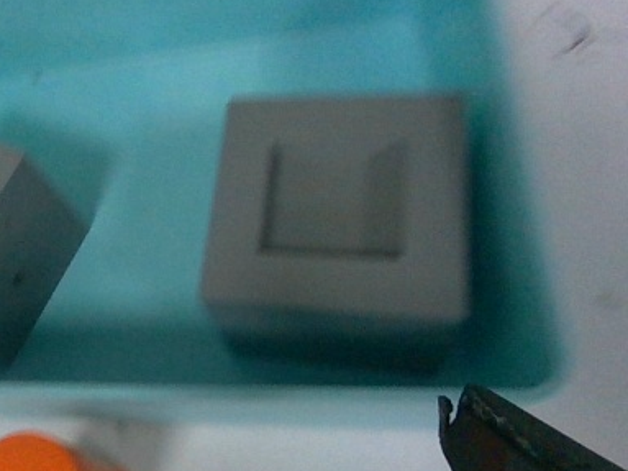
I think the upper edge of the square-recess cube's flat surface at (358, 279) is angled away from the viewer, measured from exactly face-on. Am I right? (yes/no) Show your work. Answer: Normal (right, down, forward): (-0.04, -0.45, -0.89)
Result: yes
